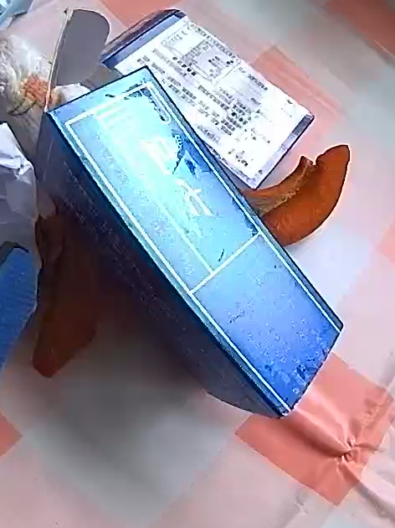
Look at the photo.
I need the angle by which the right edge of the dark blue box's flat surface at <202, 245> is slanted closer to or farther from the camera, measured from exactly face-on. farther by 24°
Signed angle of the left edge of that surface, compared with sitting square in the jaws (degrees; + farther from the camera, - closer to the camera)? -28
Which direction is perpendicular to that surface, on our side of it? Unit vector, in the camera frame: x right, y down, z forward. (0.39, -0.21, -0.90)
